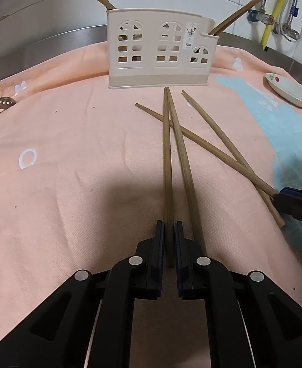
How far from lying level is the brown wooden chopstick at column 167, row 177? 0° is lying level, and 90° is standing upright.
1°
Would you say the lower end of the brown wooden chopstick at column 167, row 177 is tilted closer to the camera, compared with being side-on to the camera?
yes
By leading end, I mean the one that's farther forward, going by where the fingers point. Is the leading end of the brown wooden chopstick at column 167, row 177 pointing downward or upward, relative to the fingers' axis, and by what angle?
upward by 40°
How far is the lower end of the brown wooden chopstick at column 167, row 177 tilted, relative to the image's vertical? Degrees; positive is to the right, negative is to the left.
2
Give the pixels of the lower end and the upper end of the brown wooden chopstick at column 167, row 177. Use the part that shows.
column 170, row 267 and column 165, row 88
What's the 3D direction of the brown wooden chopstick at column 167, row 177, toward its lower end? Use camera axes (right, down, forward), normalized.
(-0.03, 0.83, -0.56)
